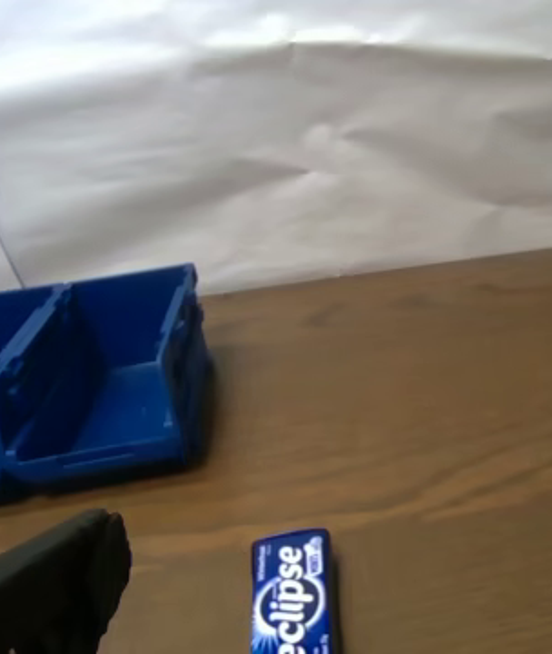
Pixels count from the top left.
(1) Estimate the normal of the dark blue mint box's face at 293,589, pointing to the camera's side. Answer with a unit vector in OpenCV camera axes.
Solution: [-0.14, -0.86, -0.49]
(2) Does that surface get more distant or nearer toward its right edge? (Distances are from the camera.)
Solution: Nearer
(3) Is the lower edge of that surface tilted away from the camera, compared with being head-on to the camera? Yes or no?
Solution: No
